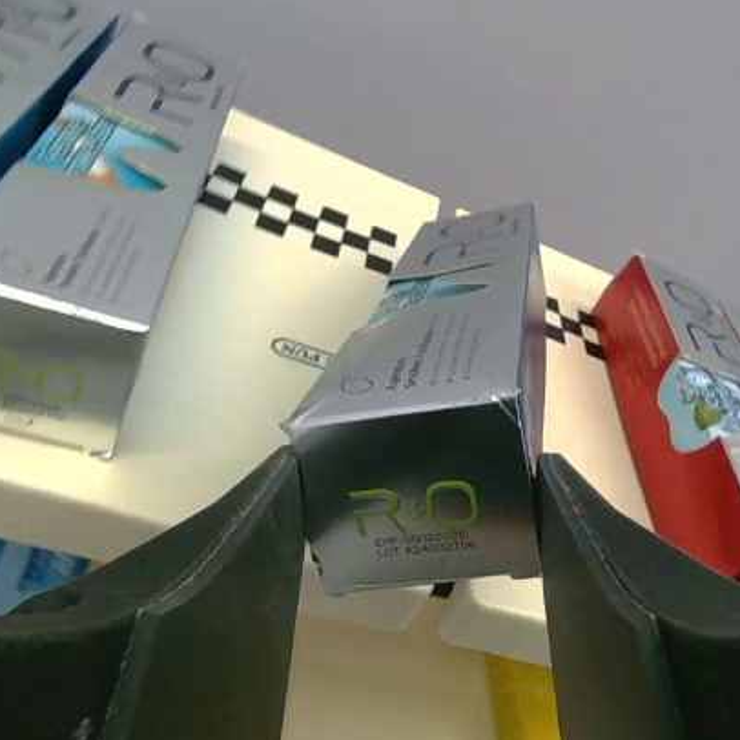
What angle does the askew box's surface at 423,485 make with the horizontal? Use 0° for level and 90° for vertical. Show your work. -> Normal (right, down, forward): (-0.18, 0.43, -0.89)
Up: (0.36, -0.70, -0.61)
Result: 80 deg.
